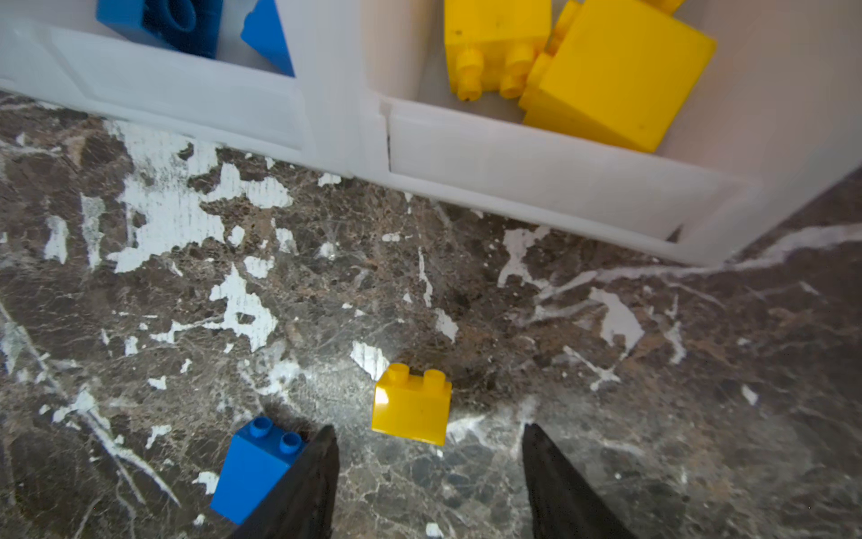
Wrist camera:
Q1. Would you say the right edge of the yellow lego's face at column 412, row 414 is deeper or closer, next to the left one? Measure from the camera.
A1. Closer

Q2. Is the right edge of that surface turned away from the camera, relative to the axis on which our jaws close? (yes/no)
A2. No

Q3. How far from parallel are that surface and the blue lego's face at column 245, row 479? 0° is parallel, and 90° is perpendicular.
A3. 2 degrees

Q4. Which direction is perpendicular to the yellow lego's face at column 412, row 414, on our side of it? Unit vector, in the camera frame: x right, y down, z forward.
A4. (-0.12, 0.05, -0.99)

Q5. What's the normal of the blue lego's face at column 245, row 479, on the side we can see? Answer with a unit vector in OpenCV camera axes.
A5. (-0.14, 0.07, -0.99)

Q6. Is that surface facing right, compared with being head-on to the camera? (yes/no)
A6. No

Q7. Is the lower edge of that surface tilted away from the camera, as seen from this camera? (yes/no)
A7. Yes

